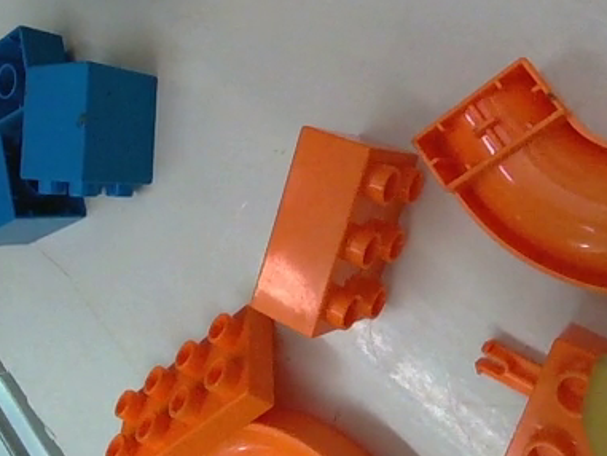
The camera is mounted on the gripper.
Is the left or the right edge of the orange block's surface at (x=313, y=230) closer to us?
right
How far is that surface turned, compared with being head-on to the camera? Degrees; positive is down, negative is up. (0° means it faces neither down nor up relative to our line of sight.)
3
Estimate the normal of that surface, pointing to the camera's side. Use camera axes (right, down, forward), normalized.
x=-0.50, y=0.04, z=-0.86
